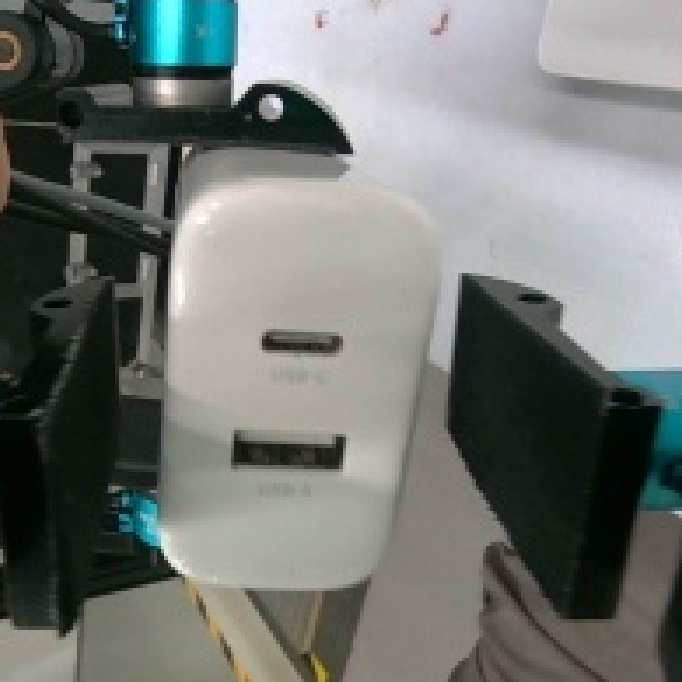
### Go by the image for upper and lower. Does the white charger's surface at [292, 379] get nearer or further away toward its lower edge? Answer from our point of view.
further away

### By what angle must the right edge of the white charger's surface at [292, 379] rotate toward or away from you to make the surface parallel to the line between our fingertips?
turn it away from me by 2°

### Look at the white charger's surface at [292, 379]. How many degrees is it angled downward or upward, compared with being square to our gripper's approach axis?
down by 9°

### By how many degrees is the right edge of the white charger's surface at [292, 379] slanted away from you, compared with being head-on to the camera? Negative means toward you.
4

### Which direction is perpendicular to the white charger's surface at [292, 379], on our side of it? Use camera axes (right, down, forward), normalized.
x=0.12, y=0.46, z=-0.88

